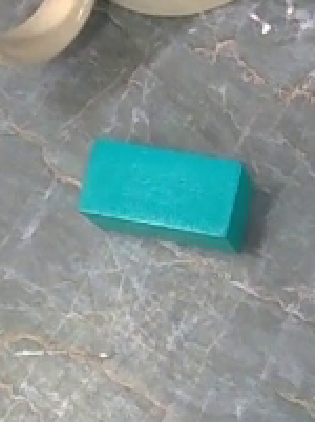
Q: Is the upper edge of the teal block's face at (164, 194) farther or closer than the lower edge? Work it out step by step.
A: Normal (right, down, forward): x=-0.24, y=-0.25, z=-0.94
Result: farther
